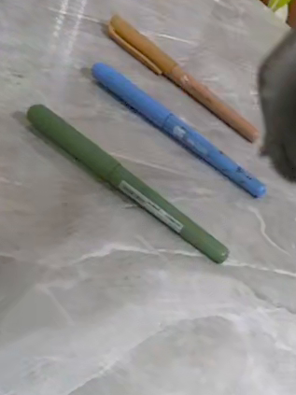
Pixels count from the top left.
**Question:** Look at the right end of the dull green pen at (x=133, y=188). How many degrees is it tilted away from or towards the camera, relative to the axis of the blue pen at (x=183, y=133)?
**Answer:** 2 deg towards the camera

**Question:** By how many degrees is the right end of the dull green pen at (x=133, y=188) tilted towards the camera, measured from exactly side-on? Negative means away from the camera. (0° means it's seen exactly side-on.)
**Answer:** 15

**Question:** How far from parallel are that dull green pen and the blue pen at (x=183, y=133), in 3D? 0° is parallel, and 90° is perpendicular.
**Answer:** 2 deg

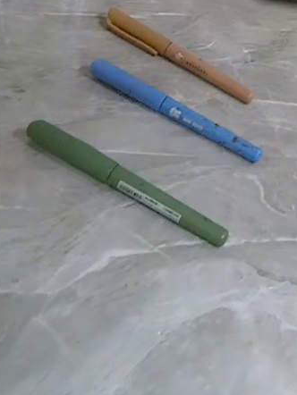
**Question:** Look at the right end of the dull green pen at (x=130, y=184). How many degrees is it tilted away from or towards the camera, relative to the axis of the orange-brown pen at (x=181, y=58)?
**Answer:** 2 deg towards the camera

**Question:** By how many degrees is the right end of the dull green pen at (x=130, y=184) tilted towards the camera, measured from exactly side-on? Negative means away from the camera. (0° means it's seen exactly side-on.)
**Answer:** 14

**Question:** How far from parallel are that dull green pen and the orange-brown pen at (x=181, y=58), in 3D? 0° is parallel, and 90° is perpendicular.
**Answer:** 2 deg

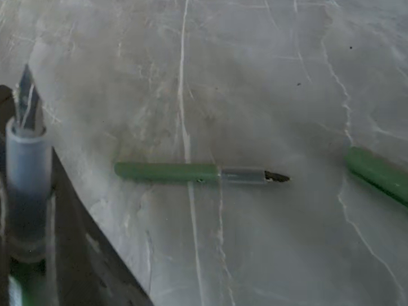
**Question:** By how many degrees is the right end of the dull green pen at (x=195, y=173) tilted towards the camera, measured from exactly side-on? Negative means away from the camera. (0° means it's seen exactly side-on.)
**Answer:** 12

